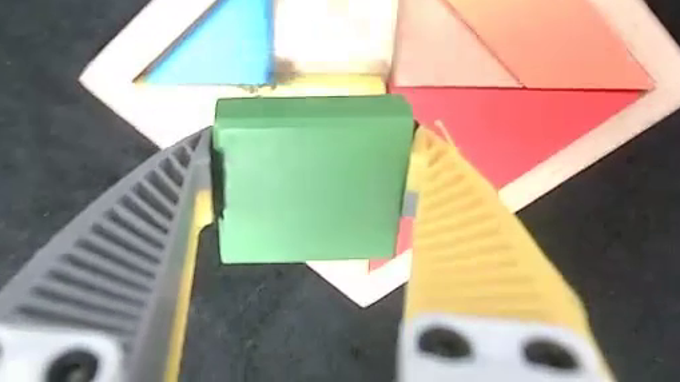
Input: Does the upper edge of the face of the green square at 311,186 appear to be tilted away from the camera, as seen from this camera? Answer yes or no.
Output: No.
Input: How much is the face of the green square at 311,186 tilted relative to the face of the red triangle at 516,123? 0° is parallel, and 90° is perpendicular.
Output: 3°.
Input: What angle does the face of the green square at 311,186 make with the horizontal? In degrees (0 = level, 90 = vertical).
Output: 2°.
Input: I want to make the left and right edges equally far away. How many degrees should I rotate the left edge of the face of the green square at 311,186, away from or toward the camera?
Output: Turn it 5° away from the camera.
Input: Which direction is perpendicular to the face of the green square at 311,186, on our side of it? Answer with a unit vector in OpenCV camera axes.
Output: x=0.10, y=0.64, z=-0.76
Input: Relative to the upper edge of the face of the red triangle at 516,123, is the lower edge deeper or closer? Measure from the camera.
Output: Deeper.
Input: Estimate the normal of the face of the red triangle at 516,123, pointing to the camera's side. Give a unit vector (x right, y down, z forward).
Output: x=0.06, y=0.65, z=-0.76
